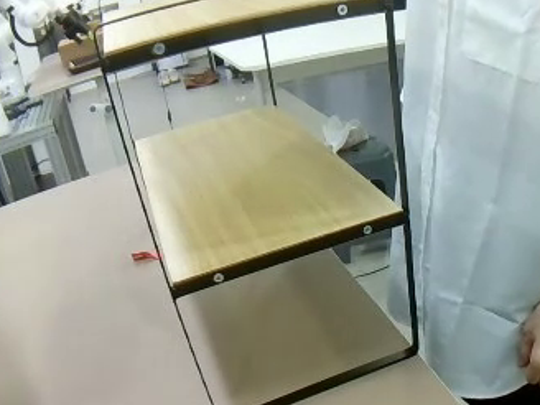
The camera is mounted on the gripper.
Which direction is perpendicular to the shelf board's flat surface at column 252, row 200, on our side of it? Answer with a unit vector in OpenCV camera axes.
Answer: (-0.18, -0.89, -0.43)
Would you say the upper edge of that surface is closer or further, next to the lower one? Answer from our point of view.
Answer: further
